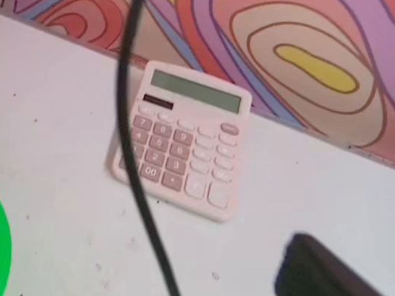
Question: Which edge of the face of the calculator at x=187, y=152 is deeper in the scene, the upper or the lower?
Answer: The upper edge.

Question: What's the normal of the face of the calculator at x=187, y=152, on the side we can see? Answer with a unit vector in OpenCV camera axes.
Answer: [0.19, -0.56, -0.80]

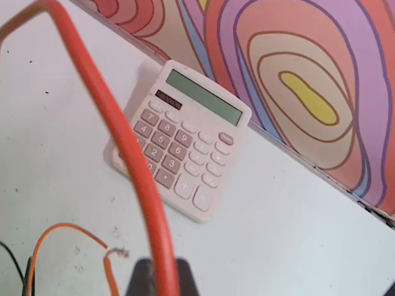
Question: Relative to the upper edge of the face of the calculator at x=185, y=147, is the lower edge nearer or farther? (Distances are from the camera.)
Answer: Nearer.

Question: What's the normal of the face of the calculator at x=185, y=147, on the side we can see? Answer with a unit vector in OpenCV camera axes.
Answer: [0.35, -0.45, -0.82]

